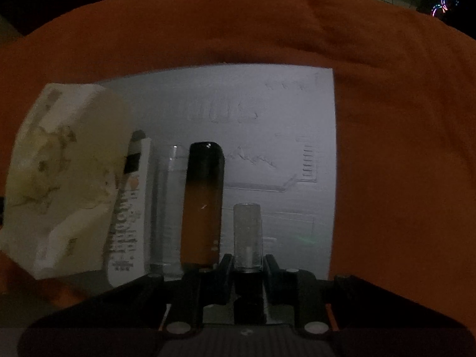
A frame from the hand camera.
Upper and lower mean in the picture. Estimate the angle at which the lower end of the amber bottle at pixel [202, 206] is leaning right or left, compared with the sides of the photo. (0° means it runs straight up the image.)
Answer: 4° left
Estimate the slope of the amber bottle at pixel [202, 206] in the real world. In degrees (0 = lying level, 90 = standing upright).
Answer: 3°
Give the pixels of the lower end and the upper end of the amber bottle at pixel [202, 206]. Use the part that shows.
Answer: [198, 271] and [208, 141]
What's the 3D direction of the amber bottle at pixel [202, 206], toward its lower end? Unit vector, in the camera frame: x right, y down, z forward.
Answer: x=-0.06, y=0.97, z=-0.25
